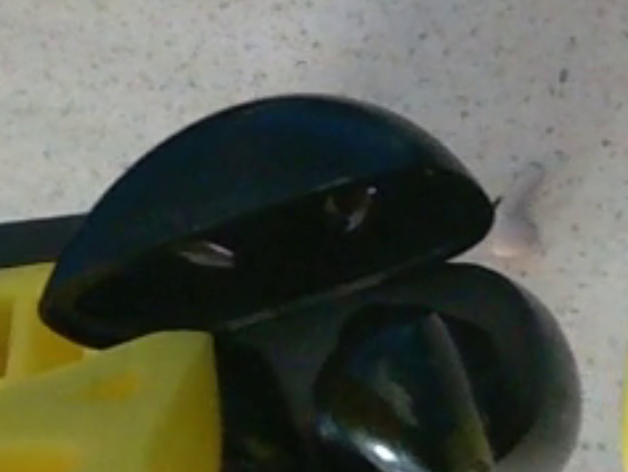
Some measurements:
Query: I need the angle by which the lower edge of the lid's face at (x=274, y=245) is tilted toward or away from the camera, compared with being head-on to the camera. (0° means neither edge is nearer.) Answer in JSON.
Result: {"direction": "away", "degrees": 55}
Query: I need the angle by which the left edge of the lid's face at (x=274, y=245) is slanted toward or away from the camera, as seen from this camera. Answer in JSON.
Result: {"direction": "toward", "degrees": 2}
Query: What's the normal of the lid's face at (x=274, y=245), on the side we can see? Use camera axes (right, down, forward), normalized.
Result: x=0.04, y=0.82, z=-0.57
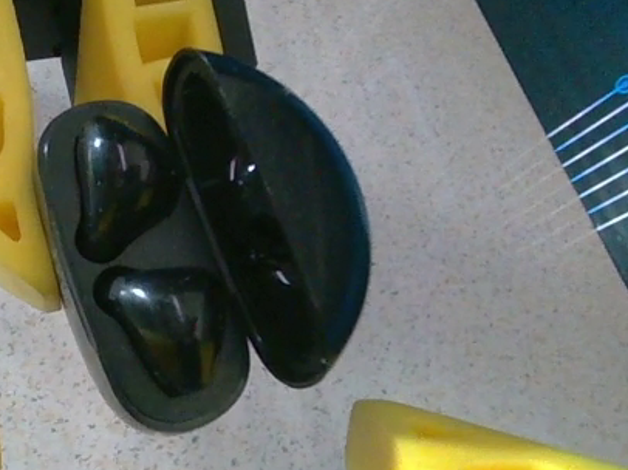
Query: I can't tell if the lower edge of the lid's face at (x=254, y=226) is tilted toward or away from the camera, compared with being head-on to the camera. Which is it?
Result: away
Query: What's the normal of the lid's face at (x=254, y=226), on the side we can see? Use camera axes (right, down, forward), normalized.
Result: x=-0.76, y=0.25, z=-0.60
